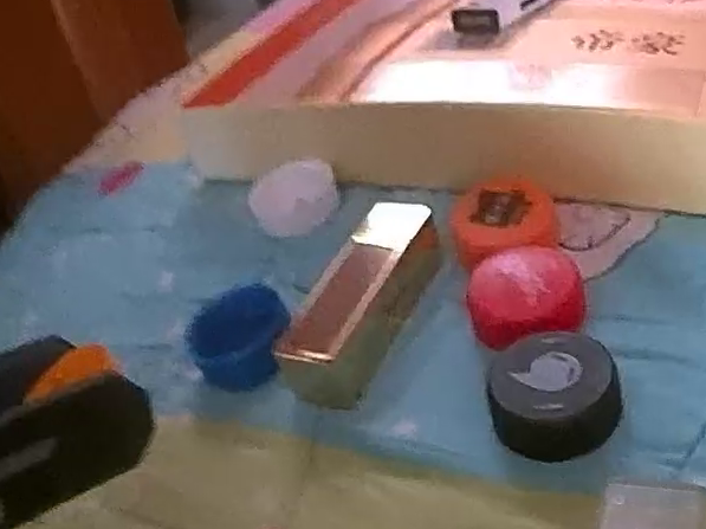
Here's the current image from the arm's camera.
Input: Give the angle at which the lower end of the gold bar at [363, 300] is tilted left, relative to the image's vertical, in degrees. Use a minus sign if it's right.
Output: 32
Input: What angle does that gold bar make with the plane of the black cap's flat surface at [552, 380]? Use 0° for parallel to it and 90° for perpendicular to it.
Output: 2°
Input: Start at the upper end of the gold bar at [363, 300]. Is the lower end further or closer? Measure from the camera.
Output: closer
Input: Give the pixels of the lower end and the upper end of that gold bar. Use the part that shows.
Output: [304, 397] and [425, 204]
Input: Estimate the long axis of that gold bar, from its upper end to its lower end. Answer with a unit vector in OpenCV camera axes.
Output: x=-0.46, y=0.67, z=-0.59
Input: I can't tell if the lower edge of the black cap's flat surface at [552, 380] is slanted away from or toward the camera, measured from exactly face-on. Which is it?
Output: toward the camera
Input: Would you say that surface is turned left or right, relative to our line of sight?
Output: left
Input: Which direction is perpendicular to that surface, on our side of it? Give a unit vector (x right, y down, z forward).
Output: x=-0.32, y=-0.76, z=-0.56
